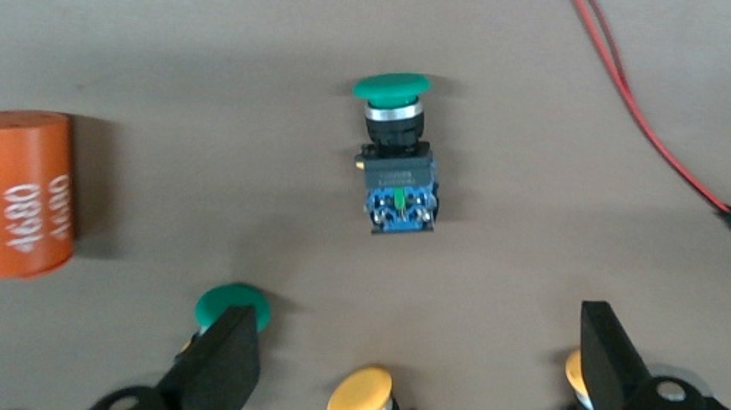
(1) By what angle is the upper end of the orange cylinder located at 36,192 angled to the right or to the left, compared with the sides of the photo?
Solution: left by 1°
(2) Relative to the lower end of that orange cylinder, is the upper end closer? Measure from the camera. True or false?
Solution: true
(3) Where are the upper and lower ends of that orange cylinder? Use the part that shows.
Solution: 35,110 and 36,275
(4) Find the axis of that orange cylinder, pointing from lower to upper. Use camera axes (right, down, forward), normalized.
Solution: x=0.05, y=-0.95, z=-0.31
